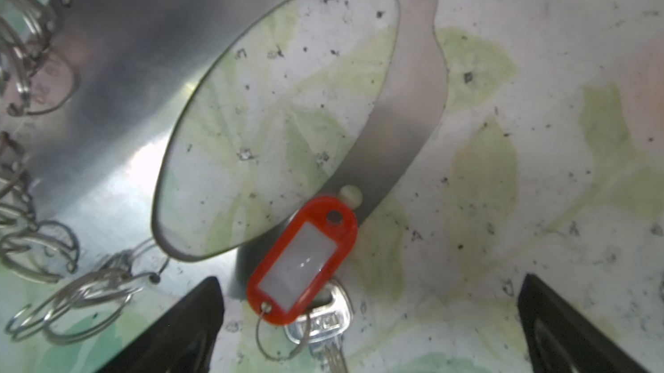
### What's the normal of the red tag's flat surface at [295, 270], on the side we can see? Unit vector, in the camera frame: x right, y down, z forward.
(-0.13, 0.29, -0.95)

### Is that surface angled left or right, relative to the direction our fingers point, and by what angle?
left by 1°

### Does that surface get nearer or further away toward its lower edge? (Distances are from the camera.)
further away

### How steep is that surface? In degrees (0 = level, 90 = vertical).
2°

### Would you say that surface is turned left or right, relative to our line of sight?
left

